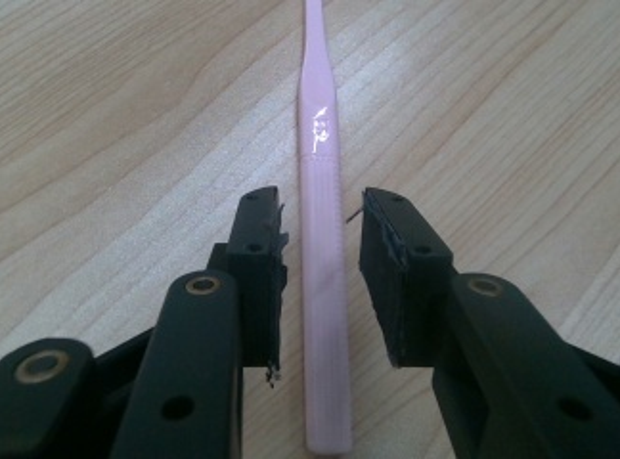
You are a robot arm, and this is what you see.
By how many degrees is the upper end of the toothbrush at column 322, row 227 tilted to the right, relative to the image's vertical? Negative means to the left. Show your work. Ends: upper column 312, row 0; lower column 331, row 454
Result: -2
